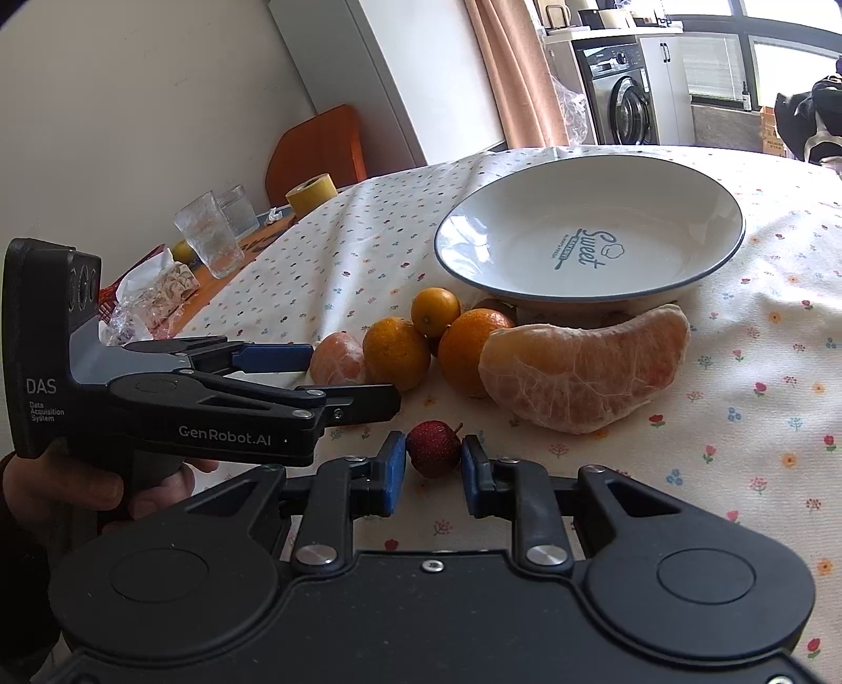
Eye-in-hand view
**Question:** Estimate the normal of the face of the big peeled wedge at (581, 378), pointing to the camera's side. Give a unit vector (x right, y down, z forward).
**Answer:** [-0.18, 0.04, -0.98]

